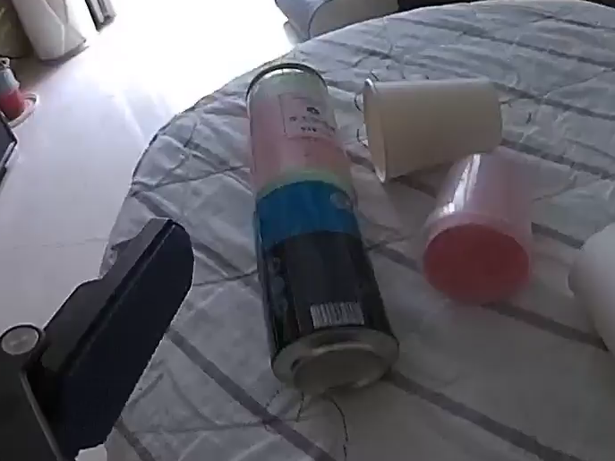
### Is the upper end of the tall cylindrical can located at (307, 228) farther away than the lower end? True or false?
true

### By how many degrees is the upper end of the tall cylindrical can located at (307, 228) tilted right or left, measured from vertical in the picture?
left by 10°

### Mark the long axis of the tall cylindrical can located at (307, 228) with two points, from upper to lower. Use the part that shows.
(282, 64) and (340, 389)

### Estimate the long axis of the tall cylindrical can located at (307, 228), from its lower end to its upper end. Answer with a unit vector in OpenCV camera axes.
[-0.12, -0.75, 0.65]

